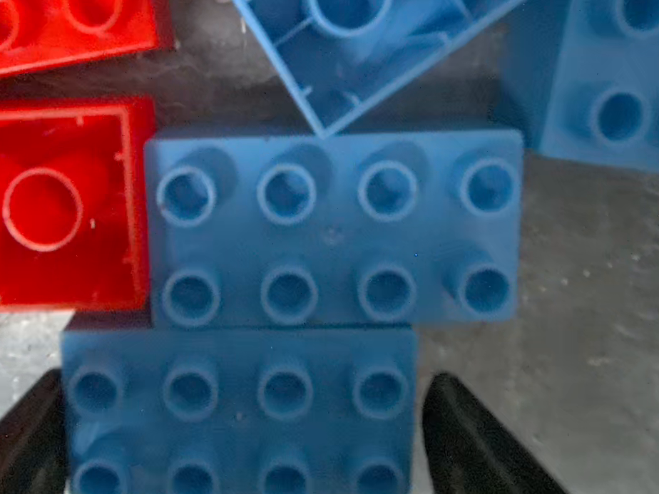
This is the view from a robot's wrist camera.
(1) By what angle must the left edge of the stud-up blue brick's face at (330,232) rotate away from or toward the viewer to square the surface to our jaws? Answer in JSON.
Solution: {"turn": "toward", "degrees": 1}
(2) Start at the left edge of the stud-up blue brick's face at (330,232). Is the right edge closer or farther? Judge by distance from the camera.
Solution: farther
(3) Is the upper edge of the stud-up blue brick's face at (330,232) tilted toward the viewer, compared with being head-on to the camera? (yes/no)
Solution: yes
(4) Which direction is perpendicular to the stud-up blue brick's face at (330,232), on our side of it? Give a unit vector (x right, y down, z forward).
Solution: x=0.13, y=0.37, z=-0.92
